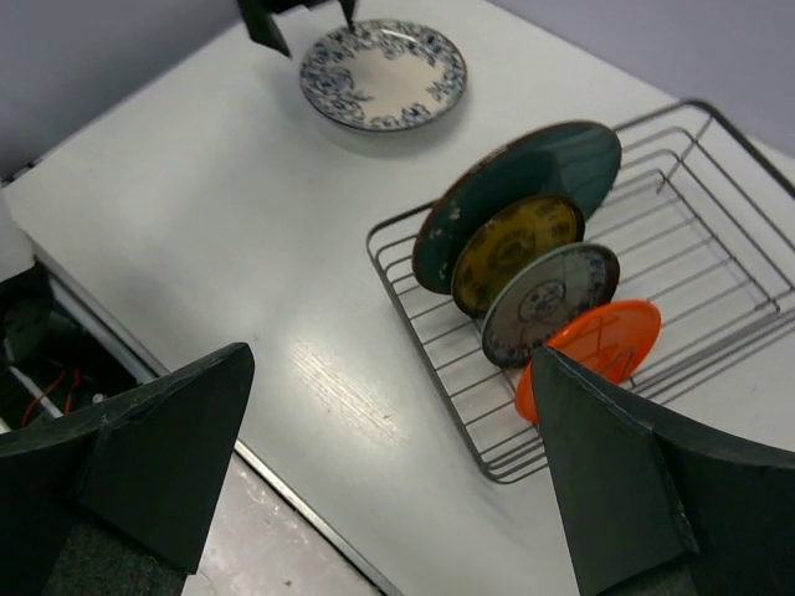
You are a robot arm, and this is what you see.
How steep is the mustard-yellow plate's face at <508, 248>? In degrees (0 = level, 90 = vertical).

68 degrees

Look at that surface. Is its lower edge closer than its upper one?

Nope

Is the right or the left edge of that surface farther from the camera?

The right edge

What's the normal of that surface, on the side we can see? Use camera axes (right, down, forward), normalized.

(0.37, 0.61, -0.70)

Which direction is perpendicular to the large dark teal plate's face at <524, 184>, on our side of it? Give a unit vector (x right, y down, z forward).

(0.38, 0.79, -0.48)

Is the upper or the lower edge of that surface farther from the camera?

The lower edge

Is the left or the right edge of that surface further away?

The right edge

